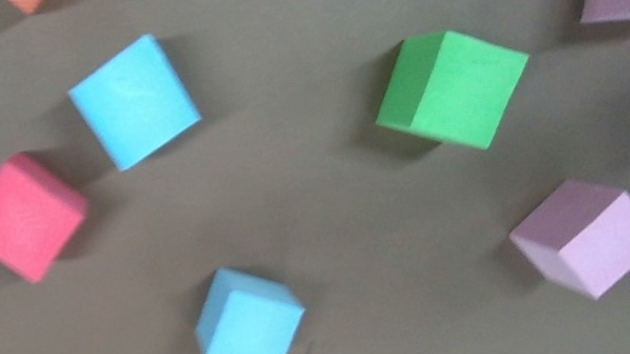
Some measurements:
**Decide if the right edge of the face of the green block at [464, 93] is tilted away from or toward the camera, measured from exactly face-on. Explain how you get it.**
Normal (right, down, forward): [0.30, 0.13, -0.94]
Result: away

